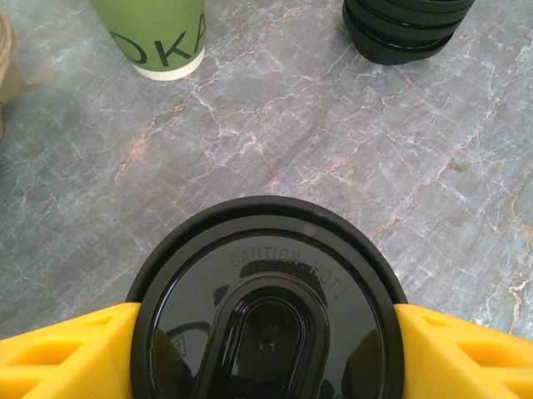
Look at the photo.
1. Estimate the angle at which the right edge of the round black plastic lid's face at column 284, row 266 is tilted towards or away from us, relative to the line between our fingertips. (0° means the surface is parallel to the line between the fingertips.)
2° away from us
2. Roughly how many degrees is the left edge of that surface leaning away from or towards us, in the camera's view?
4° towards us
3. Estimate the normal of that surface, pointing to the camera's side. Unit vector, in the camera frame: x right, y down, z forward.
x=0.01, y=-0.31, z=-0.95
